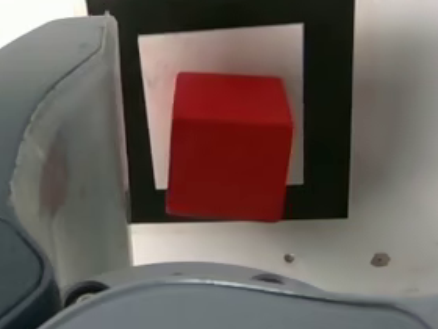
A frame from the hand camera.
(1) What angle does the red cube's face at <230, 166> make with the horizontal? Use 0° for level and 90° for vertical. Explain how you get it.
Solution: Normal (right, down, forward): [-0.01, 0.50, -0.87]
Up: [0.01, 0.53, -0.85]
Result: 3 degrees.
